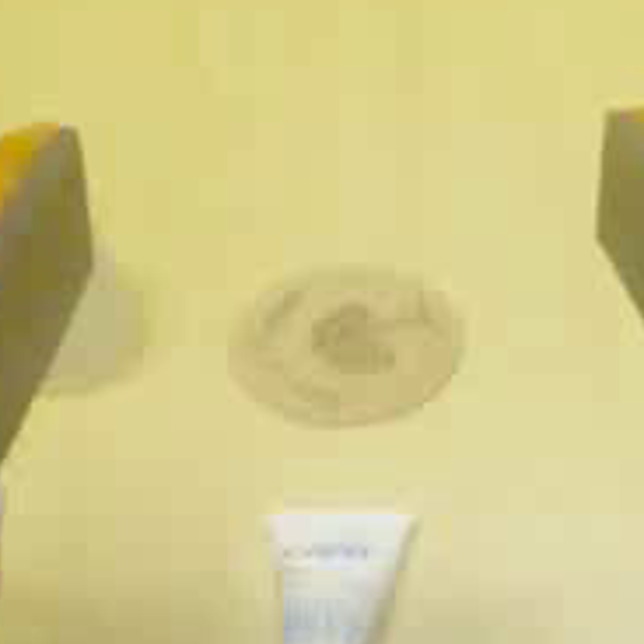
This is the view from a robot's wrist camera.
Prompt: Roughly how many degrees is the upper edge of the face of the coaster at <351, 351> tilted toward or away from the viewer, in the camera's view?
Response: 25 deg away

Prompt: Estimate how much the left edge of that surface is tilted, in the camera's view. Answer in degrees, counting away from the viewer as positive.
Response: 8

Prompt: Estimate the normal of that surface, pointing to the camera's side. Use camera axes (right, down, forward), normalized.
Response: [-0.14, -0.45, -0.88]

